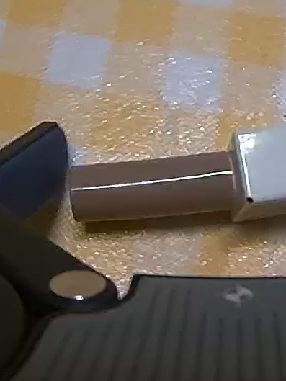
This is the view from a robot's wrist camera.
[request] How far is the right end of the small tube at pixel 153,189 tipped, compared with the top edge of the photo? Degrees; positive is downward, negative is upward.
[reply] -6
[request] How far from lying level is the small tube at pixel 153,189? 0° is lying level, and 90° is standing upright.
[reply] 3 degrees.
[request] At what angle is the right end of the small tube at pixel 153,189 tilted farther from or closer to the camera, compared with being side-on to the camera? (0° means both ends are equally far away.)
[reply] Farther from the camera by 2 degrees.
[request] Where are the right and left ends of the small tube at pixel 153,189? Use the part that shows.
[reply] 236,179 and 69,196
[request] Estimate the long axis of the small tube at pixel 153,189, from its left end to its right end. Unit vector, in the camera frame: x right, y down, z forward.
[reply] (0.99, -0.11, 0.02)
